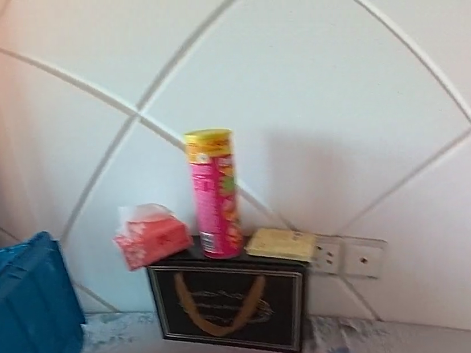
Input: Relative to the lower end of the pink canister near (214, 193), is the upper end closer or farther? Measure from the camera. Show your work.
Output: Ends: upper (206, 129); lower (222, 258)
Axis, lower to upper (right, down, forward): (-0.07, -0.97, -0.22)
Result: closer
